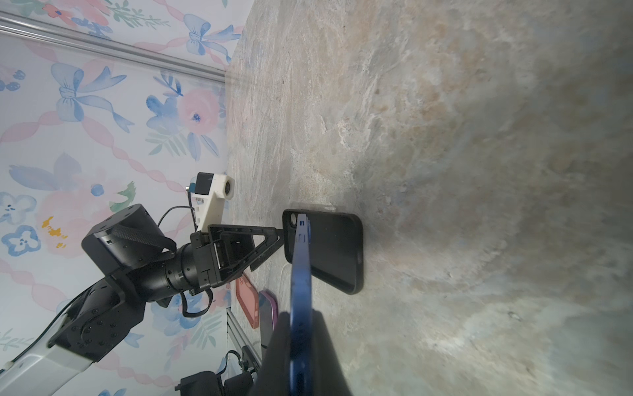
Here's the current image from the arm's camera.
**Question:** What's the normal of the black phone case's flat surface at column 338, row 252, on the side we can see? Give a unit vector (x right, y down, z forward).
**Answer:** (-0.82, 0.03, -0.57)

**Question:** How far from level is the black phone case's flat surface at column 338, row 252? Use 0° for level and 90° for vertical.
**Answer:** 1 deg

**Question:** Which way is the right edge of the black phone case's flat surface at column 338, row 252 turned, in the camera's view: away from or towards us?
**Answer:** towards

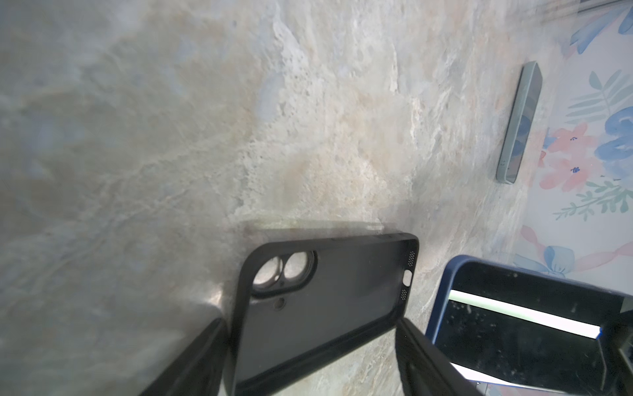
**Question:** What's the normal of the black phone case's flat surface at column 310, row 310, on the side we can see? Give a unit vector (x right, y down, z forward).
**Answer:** (0.61, 0.20, -0.77)

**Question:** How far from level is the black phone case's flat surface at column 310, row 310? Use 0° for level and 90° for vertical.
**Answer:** 2 deg

